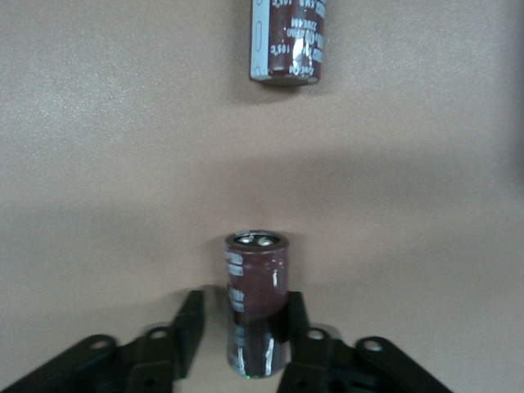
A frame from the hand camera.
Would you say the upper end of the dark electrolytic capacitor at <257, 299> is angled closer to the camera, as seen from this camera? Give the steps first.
Ends: upper <260, 230>; lower <255, 377>
Axis, lower to upper (right, down, forward): [0.03, -0.99, -0.16]
Result: yep

